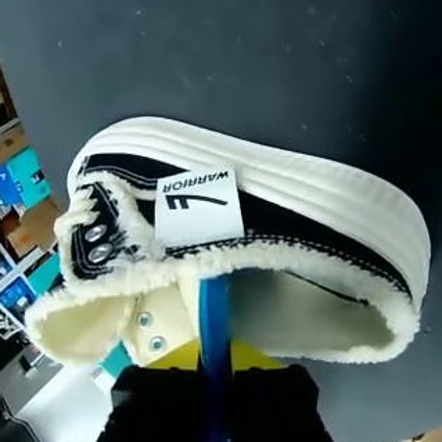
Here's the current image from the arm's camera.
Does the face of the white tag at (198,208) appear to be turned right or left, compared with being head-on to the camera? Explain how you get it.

Normal (right, down, forward): (-0.22, -0.51, -0.83)
Result: left

